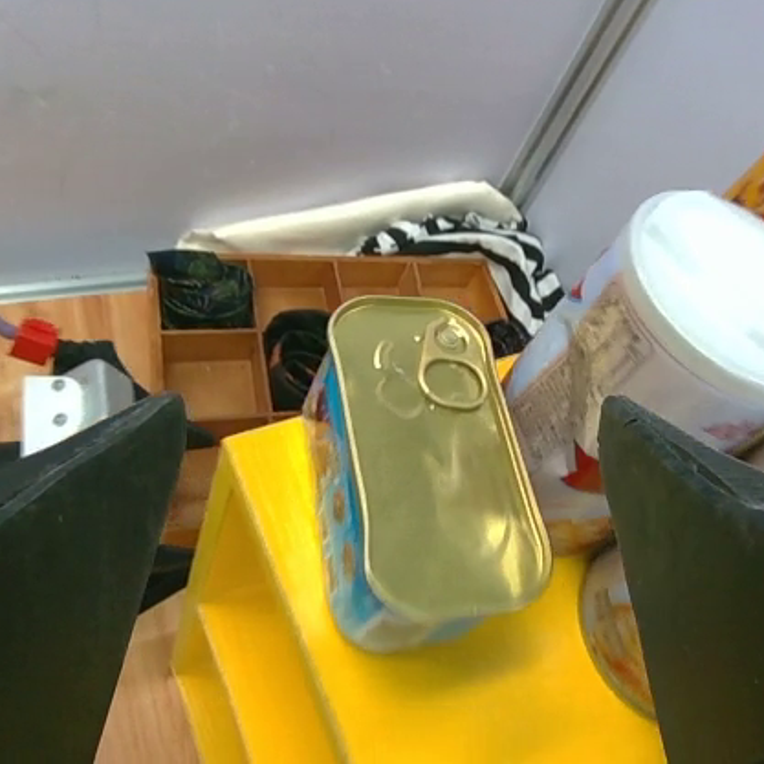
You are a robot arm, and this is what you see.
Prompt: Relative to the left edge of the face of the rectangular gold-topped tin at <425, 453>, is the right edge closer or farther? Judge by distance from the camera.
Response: farther

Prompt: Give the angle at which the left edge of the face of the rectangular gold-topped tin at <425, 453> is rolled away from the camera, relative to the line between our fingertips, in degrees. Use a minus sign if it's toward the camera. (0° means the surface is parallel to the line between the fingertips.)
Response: -18

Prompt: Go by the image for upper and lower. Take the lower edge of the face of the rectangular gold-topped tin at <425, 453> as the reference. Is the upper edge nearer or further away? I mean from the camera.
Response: further away

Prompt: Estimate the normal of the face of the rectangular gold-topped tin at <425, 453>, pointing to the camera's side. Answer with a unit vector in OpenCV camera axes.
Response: (0.27, -0.49, -0.83)

